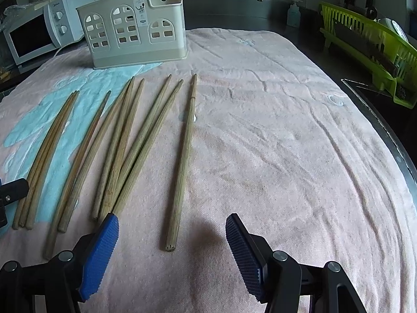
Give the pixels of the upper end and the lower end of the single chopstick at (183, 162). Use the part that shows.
(195, 73) and (169, 251)
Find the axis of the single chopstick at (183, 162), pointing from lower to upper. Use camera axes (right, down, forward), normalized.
[0.03, -0.74, 0.67]
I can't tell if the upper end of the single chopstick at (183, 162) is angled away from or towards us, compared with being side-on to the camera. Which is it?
away from us
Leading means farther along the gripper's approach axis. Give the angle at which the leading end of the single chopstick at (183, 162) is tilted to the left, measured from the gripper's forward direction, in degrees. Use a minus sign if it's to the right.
-11
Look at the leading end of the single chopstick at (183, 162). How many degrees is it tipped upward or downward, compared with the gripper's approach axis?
36° upward
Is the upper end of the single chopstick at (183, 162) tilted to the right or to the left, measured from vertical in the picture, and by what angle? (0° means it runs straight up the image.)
8° to the right
